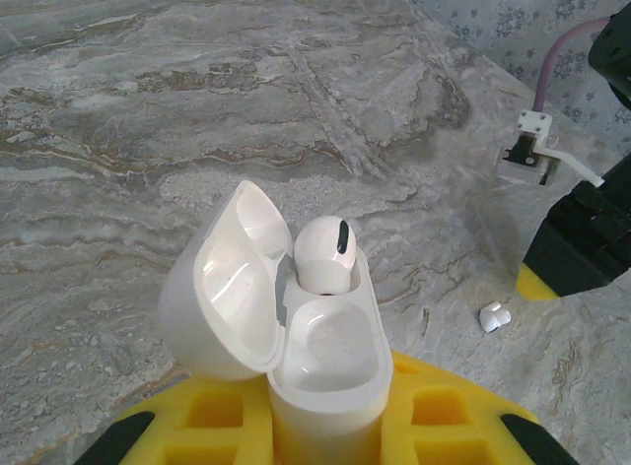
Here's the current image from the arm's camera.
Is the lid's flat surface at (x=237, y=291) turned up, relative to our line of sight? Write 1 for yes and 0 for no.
1
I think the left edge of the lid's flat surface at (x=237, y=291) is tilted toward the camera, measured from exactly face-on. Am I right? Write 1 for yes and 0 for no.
1
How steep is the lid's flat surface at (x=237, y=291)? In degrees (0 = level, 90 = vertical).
33°.
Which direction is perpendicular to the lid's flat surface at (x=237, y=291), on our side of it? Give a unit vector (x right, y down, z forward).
(0.76, -0.46, -0.46)
